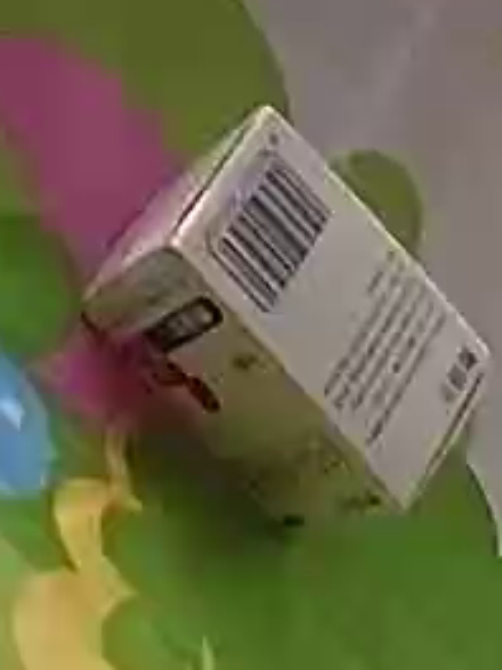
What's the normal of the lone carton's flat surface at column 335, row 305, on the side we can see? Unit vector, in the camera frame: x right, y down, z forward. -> (0.50, -0.24, -0.83)
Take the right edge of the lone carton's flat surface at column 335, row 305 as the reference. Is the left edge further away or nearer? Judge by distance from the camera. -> nearer
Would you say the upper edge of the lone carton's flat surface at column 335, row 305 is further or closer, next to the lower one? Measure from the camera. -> further
